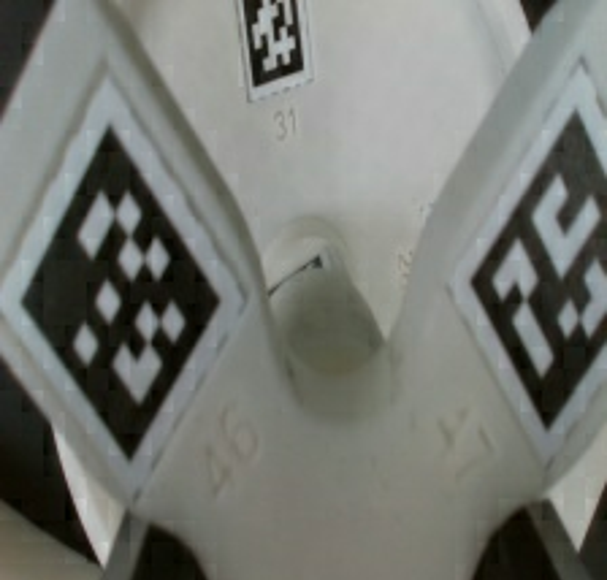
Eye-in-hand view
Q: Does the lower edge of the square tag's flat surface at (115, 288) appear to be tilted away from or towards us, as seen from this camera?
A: away from us
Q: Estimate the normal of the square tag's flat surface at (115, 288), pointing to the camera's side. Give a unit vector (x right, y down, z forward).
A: [0.10, 0.36, -0.93]
